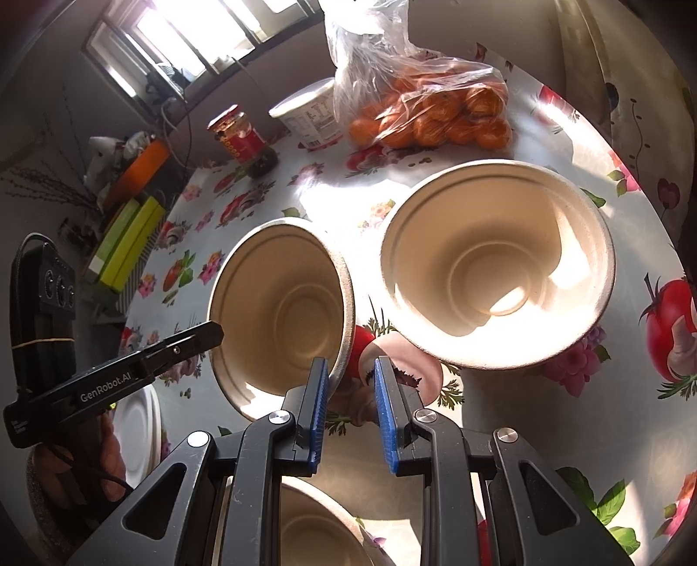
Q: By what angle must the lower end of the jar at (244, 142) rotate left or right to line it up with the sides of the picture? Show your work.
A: Ends: lower (267, 172); upper (220, 113)
Result: Turn it 39 deg left
